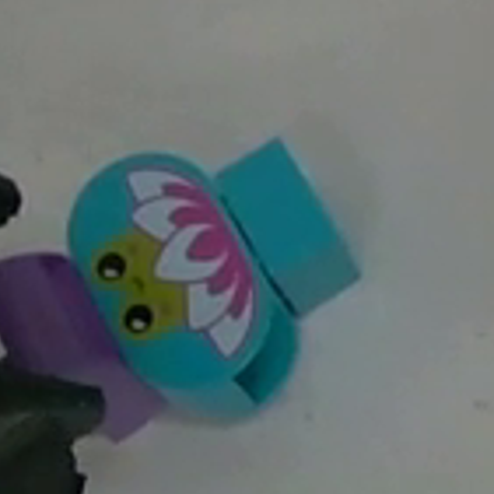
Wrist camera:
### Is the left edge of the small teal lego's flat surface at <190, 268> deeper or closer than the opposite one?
deeper

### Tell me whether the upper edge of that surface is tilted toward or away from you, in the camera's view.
away from me

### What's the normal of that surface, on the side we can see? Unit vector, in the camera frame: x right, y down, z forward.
[-0.22, -0.35, -0.91]

